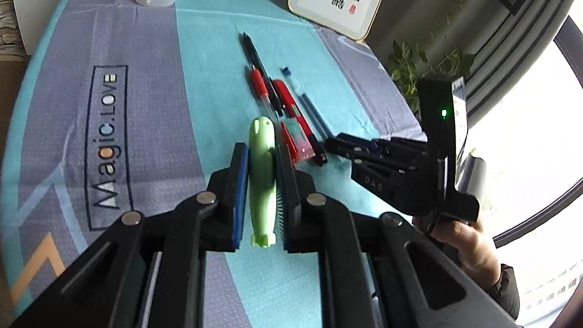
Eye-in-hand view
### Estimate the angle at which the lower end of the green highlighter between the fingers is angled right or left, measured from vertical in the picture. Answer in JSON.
{"direction": "right", "degrees": 2}

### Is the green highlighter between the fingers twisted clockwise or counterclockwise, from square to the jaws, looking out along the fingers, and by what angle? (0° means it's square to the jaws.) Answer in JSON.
{"direction": "counterclockwise", "degrees": 2}

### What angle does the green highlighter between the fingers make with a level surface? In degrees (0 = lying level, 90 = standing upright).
20 degrees

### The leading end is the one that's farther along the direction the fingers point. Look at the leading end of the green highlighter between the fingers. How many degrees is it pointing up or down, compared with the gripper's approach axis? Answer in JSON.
{"direction": "up", "degrees": 54}

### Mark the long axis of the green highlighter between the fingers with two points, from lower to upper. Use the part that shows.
column 264, row 247 and column 260, row 116

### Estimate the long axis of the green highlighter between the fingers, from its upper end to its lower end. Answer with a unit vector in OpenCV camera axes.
(0.05, 1.00, -0.05)

